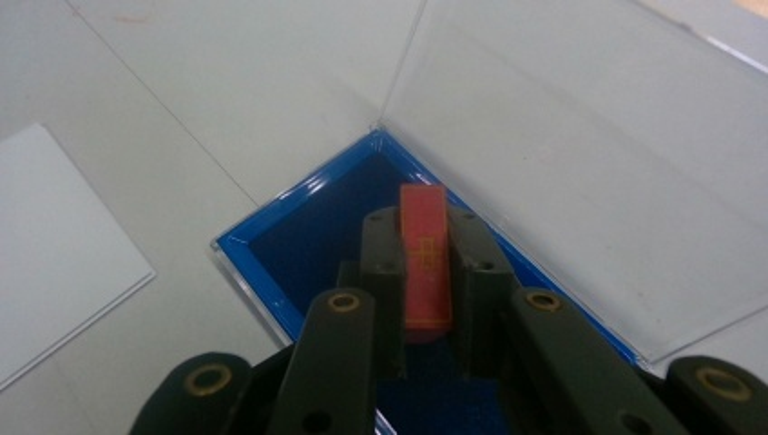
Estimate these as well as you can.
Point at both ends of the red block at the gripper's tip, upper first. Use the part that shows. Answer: x=423, y=184 and x=432, y=341
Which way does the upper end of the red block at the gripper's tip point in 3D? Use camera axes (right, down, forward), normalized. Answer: x=-0.02, y=-0.93, z=0.37
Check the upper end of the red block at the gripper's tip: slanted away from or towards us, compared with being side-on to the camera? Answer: away
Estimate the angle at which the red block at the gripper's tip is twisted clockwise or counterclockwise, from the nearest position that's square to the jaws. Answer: 1° CCW
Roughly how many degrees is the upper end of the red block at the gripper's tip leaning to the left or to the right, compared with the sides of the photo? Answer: 3° left
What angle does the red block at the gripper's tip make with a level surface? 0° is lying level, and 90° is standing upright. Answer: 6°
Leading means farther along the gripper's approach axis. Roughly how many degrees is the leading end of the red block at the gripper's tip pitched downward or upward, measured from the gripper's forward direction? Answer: 51° up
